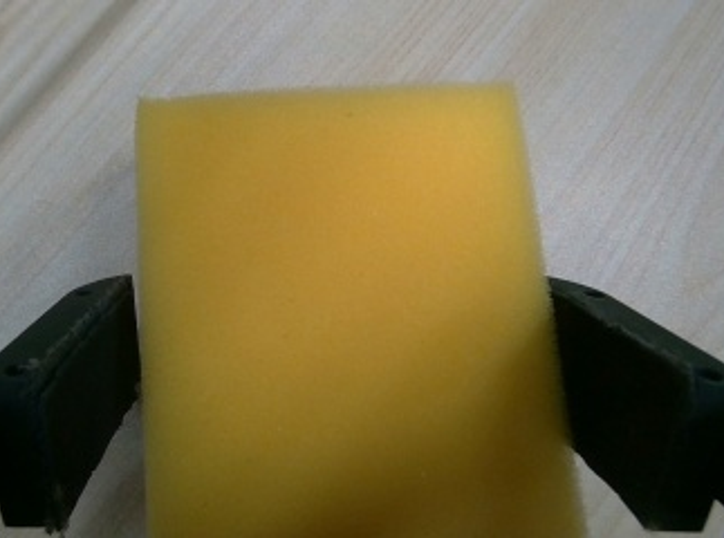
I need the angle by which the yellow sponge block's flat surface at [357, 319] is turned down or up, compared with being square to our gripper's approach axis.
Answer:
27° up.
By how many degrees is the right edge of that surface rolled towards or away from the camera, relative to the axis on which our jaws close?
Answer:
4° away from the camera.
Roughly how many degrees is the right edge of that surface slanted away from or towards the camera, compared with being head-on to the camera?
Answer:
12° away from the camera.
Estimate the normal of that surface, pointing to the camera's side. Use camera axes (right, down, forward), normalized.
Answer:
x=0.22, y=-0.16, z=-0.96
